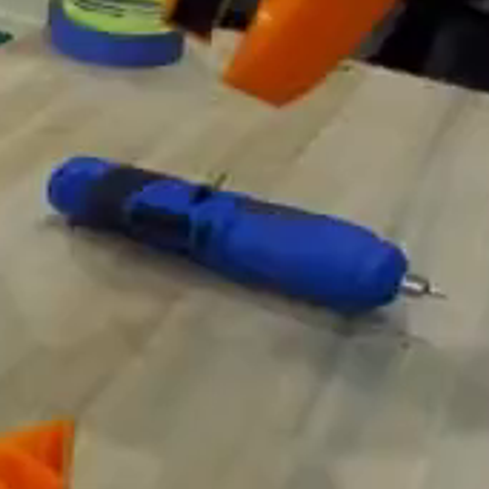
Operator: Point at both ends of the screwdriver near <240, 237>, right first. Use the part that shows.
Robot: <440, 298> and <50, 178>
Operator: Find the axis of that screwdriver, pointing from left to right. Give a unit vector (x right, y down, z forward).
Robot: (0.93, 0.30, -0.23)
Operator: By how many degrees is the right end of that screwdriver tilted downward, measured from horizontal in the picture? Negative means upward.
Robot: 17
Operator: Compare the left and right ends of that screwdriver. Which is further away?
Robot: the left end
